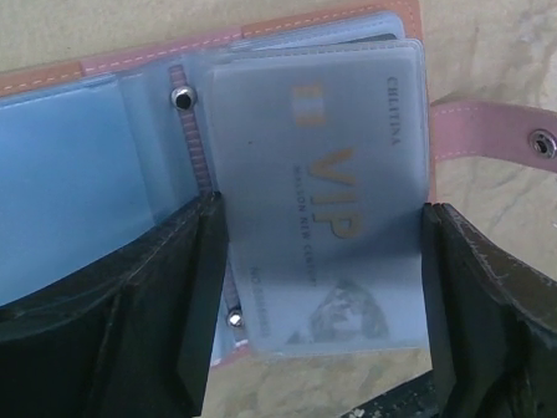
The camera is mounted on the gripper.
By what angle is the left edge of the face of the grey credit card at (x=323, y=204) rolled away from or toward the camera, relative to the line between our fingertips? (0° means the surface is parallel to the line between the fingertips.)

1 degree away from the camera.

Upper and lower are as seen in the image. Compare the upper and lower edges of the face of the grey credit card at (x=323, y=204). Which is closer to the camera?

The upper edge.

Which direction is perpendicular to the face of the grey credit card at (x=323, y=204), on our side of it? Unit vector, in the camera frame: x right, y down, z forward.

(-0.14, 0.48, -0.87)

